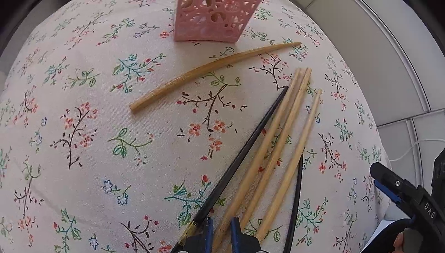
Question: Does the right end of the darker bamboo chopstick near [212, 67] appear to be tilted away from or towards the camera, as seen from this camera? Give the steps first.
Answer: Ends: right [301, 43]; left [131, 110]
Axis, left to right (right, down, forward): (0.76, -0.50, 0.42)
Result: away from the camera

